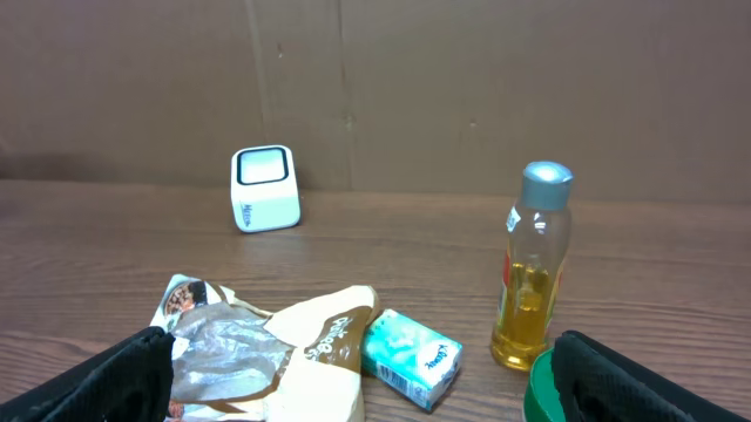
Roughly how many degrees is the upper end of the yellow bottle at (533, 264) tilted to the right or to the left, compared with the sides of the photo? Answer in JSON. {"direction": "right", "degrees": 10}
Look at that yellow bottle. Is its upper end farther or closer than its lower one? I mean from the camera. closer
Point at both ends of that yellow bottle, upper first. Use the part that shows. (551, 162) and (514, 368)
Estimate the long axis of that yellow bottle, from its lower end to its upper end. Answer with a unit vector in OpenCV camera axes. [0.01, -0.93, -0.36]
